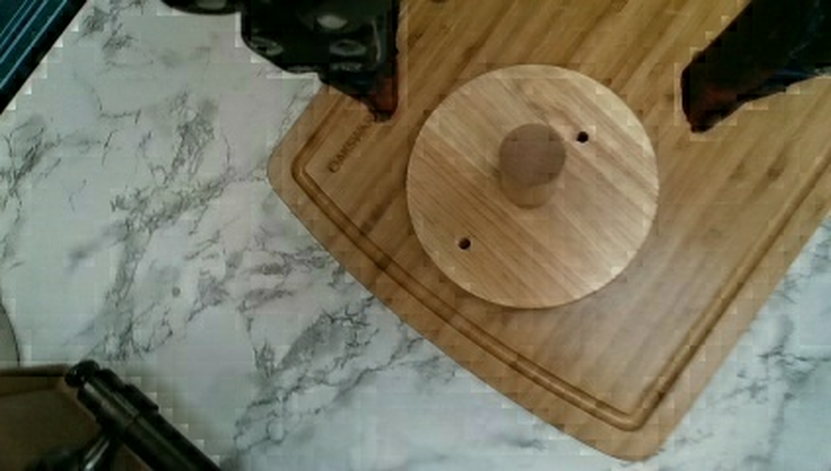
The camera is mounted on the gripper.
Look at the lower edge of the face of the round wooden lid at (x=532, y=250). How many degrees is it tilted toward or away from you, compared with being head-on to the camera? 6° toward me
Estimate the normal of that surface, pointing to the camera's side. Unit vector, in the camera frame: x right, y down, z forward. x=-0.16, y=-0.12, z=-0.98
